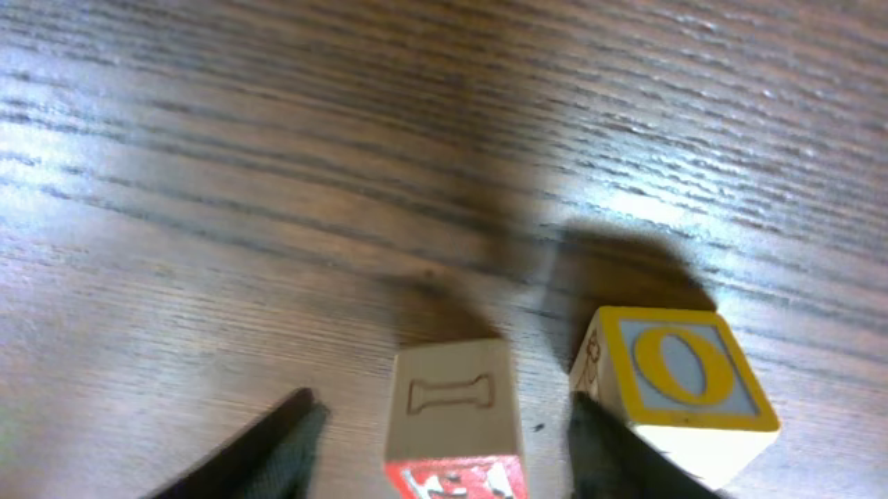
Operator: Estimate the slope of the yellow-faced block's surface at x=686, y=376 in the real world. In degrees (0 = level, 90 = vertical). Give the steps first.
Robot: Normal (right, down, forward): x=0.03, y=-0.72, z=-0.70
Up: x=-0.03, y=0.65, z=-0.76
Result: 86°.
